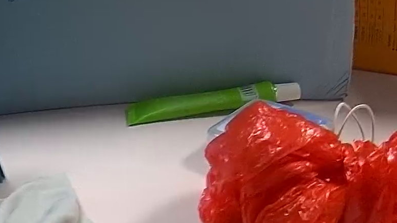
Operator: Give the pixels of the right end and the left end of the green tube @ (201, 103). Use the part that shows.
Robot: (276, 90) and (125, 118)
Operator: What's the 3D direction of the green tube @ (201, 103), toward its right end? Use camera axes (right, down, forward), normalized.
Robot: x=0.98, y=-0.19, z=0.07
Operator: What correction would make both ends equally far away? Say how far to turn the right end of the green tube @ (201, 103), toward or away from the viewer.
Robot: turn it toward the viewer by 5°
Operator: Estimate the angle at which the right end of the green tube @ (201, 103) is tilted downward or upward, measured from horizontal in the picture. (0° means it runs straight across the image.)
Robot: upward by 10°
